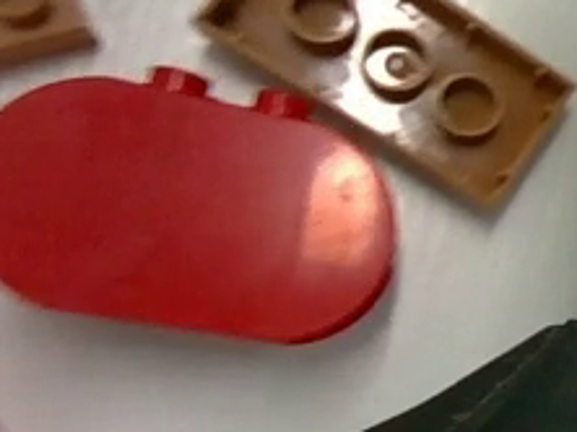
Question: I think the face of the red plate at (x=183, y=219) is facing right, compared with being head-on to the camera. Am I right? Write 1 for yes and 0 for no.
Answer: 0

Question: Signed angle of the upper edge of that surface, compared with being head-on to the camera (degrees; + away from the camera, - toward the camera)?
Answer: 7

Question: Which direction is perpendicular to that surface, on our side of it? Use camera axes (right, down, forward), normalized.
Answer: [-0.08, -0.13, -0.99]

